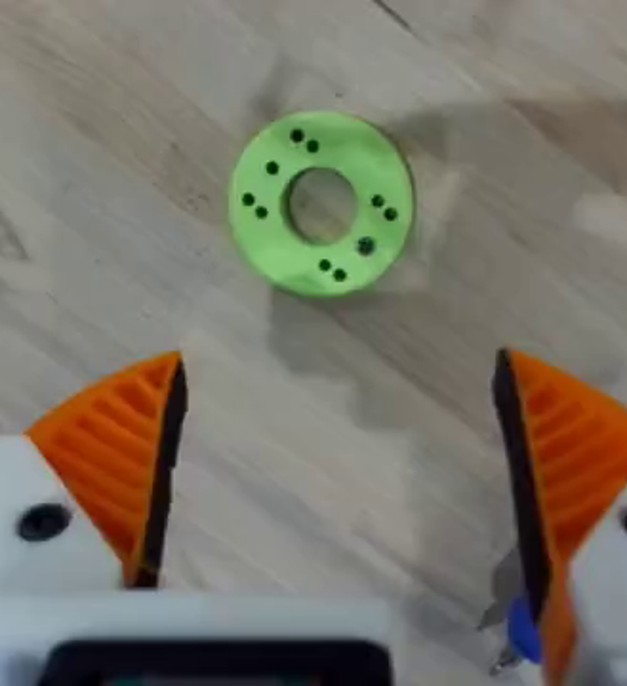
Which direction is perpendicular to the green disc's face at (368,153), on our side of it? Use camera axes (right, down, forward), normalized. (-0.12, 0.27, -0.96)
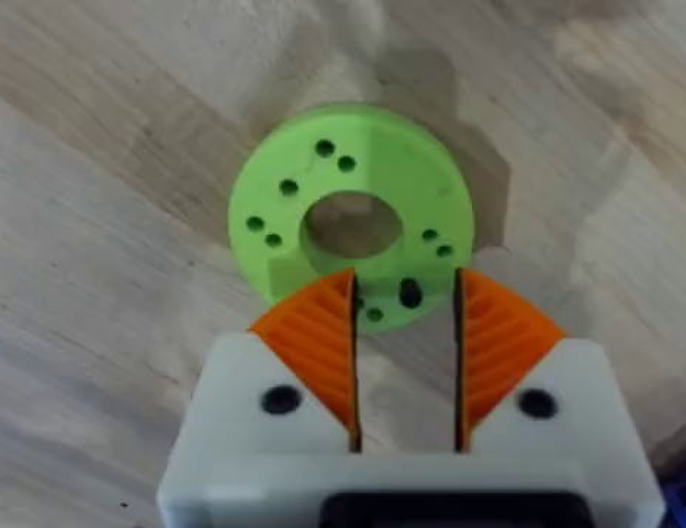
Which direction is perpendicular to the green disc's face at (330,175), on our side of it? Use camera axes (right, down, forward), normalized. (-0.07, 0.49, -0.87)
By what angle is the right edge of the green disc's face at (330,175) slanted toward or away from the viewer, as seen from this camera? 5° toward
